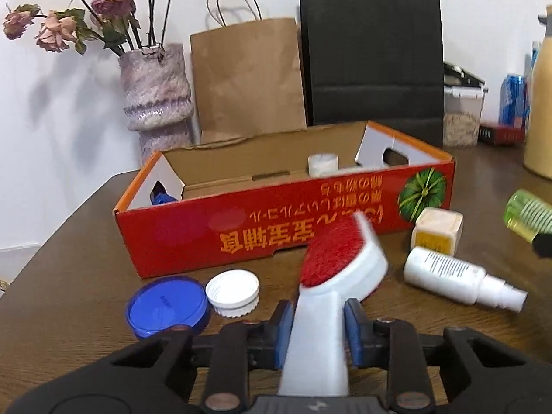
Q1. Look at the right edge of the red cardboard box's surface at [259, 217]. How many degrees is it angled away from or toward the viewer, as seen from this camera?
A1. 8° away

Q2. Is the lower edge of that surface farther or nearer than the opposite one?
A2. farther

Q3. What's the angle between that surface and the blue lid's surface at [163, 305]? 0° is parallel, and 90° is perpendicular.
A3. 88°

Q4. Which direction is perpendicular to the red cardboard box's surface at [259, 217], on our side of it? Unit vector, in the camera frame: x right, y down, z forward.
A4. [0.17, 0.44, -0.88]

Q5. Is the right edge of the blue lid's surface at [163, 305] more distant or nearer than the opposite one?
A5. nearer

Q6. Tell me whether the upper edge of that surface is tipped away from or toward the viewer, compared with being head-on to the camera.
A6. away

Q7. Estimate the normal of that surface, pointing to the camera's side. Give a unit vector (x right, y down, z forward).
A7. [-0.13, -0.90, -0.43]

